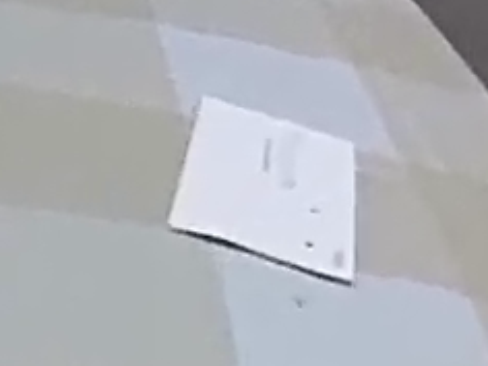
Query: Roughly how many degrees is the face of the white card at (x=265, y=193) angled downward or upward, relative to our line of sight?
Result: 65 degrees upward.
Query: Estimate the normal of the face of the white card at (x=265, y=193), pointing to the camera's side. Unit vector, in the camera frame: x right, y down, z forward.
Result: (0.21, -0.89, -0.41)
